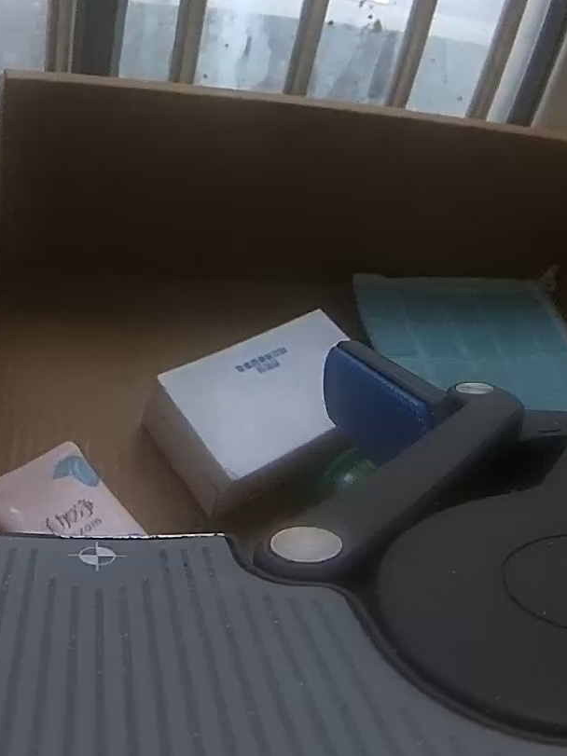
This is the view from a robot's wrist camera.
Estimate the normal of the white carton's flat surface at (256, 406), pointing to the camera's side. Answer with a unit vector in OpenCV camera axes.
(0.26, -0.61, -0.74)

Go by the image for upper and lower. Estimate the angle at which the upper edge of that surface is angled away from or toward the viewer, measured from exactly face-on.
37° away from the viewer.

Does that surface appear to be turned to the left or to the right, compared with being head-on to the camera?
To the right.

